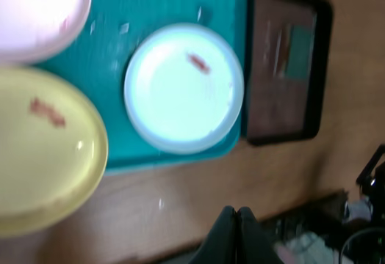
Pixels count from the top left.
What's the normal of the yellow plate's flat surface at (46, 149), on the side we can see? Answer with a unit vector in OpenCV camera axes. (0.35, 0.16, -0.92)
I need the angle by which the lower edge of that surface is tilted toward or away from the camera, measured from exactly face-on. 13° away
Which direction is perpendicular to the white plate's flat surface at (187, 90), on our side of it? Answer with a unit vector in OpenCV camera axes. (0.36, 0.22, -0.91)
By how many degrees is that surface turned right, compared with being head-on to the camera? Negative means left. 20
